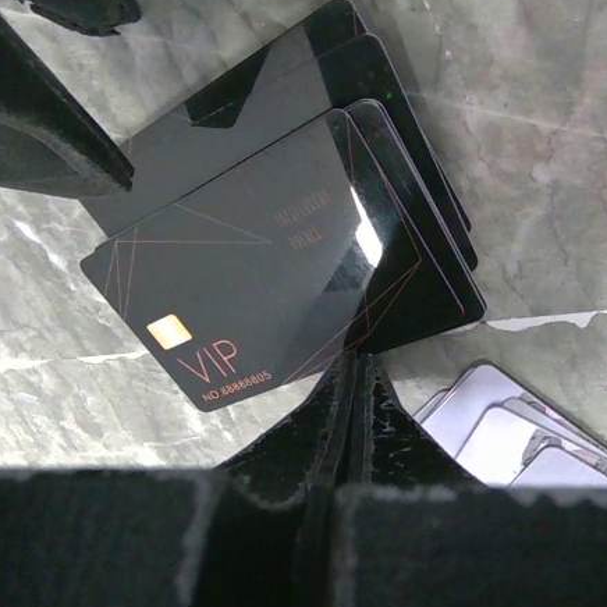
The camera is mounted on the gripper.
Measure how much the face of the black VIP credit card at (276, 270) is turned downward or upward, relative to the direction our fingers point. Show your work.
Normal (right, down, forward): (-0.36, 0.46, -0.81)
Fingers: (0.10, -0.78, 0.62)
Result: Upward by 23 degrees.
